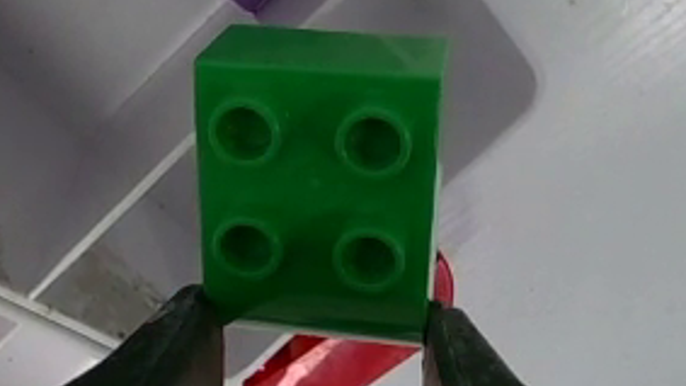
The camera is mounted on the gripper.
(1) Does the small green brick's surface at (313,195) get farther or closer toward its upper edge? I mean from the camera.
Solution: Closer
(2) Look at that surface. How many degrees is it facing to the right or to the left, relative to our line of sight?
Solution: Left by 9 deg
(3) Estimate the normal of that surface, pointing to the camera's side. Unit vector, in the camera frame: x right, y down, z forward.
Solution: [-0.12, 0.45, -0.89]
